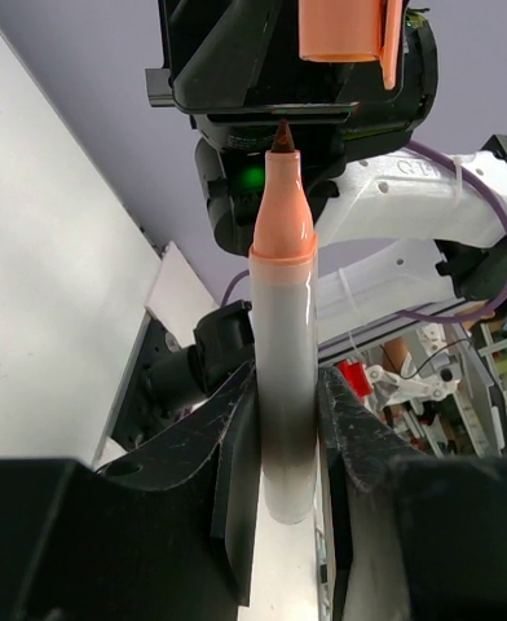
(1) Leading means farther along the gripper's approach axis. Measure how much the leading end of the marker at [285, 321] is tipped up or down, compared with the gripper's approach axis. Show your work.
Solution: Ends: upper [282, 120]; lower [288, 523]
Axis, lower to upper (right, down, forward): x=-0.04, y=-0.93, z=-0.36
Fingers: x=0.07, y=-0.77, z=0.64
Result: 61 deg up
